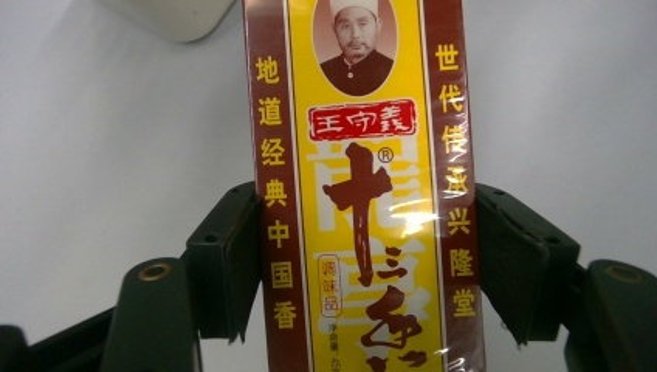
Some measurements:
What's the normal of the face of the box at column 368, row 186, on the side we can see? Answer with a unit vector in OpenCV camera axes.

x=0.00, y=0.01, z=-1.00

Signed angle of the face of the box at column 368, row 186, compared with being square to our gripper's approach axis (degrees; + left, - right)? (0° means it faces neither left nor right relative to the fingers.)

0

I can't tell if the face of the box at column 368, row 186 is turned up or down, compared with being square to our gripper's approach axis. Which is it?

Up

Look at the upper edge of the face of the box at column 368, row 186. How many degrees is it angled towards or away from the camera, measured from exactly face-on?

1° towards

